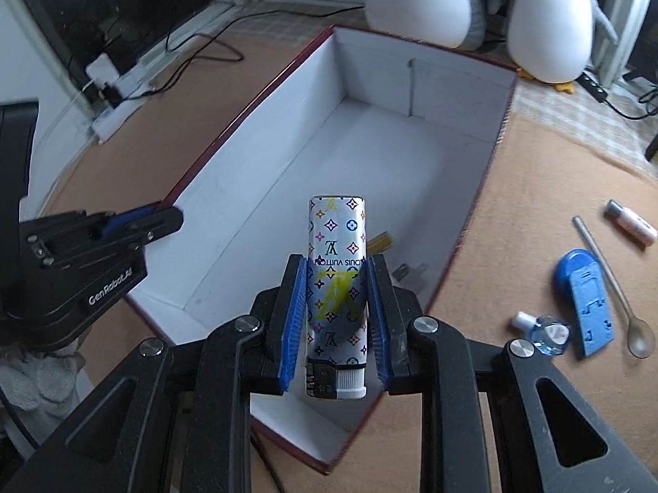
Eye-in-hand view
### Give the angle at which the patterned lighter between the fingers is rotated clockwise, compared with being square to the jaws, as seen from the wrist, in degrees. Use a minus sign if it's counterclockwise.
1

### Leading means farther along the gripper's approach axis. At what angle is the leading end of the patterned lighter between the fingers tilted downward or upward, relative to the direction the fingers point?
52° up

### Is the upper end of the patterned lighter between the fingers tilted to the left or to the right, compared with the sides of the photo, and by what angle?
1° right

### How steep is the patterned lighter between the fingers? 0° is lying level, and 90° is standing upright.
11°

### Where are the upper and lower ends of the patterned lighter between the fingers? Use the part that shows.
338,195 and 335,398

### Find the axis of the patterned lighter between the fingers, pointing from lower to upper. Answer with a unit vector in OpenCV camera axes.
(0.02, -0.98, 0.19)

